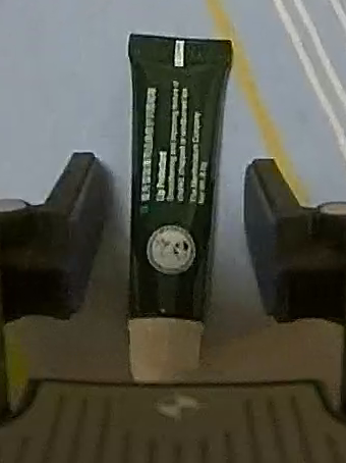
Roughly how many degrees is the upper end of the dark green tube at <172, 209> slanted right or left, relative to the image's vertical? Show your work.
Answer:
Ends: upper <178, 37>; lower <167, 381>
Result: Right by 2°.
